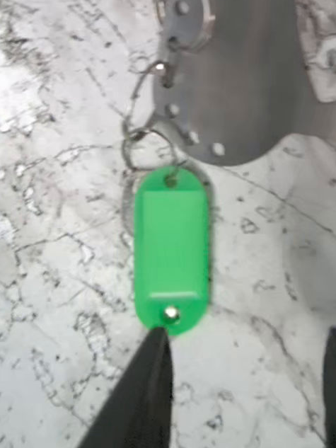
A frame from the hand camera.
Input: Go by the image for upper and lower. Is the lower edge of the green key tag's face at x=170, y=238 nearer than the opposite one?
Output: No.
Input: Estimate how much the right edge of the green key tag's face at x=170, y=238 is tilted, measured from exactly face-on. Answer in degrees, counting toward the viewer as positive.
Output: 8
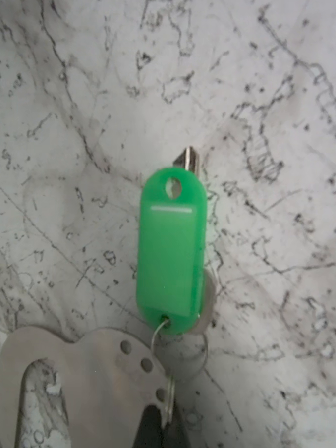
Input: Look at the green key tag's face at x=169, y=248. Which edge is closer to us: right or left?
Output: Right.
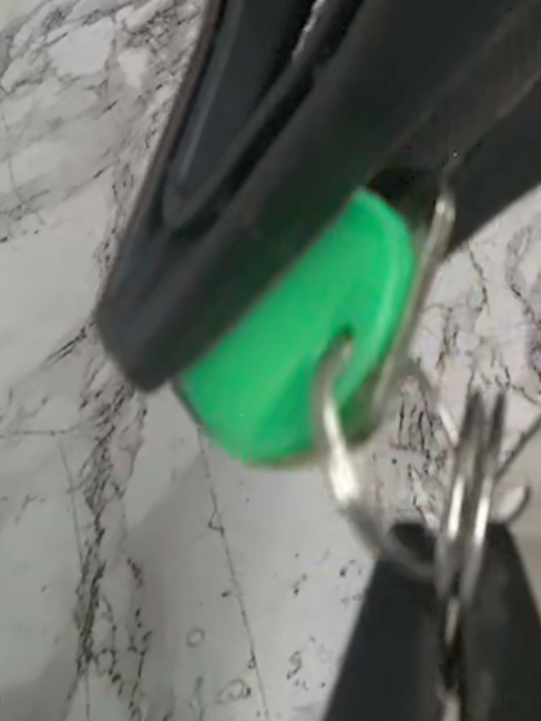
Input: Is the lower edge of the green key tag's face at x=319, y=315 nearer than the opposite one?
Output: Yes.
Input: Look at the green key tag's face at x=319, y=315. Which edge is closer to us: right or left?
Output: Right.
